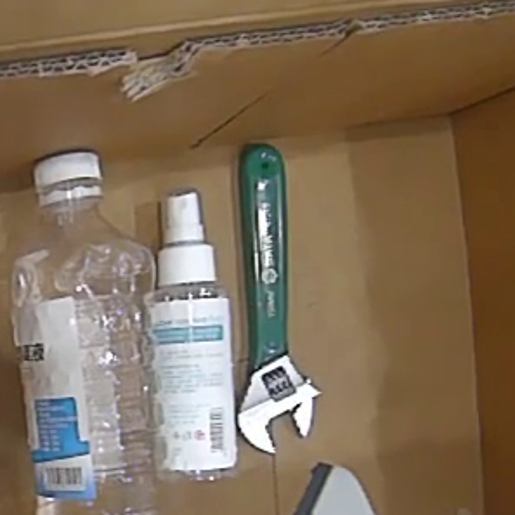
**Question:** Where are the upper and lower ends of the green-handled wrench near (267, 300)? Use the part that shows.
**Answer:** (257, 144) and (276, 451)

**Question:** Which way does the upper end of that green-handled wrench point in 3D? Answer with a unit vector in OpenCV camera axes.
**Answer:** [-0.09, -1.00, 0.03]

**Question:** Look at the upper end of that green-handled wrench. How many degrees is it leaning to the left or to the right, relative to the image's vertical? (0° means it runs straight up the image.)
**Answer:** 4° to the left

